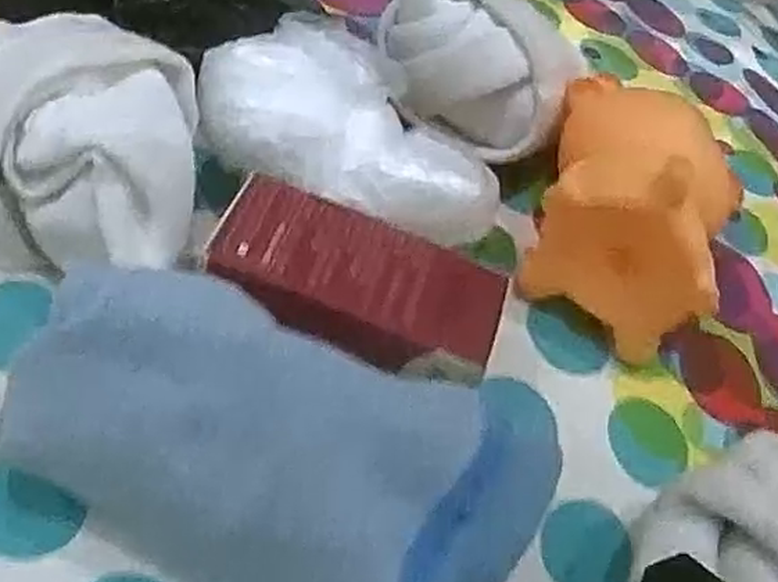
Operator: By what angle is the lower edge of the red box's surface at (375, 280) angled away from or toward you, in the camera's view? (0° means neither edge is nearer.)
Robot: toward by 37 degrees
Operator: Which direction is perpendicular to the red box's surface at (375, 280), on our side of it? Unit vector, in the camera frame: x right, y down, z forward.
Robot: x=0.25, y=-0.57, z=-0.78
